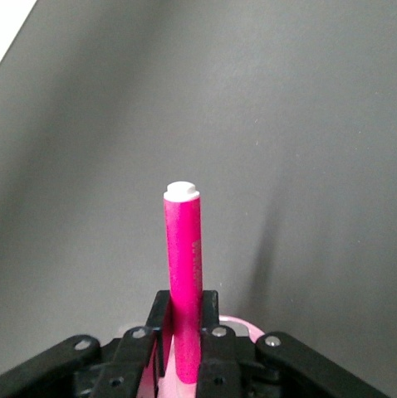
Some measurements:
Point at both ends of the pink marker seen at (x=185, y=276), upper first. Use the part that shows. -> (x=181, y=181) and (x=189, y=383)
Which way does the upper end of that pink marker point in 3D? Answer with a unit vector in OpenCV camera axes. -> (-0.02, -0.96, -0.26)
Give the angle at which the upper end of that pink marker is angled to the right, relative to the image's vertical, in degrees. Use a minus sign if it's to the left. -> -2
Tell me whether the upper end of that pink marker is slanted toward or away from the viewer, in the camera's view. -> toward the viewer
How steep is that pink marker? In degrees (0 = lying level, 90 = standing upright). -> 35 degrees
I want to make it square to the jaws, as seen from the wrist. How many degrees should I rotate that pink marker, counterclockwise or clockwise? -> 0 degrees
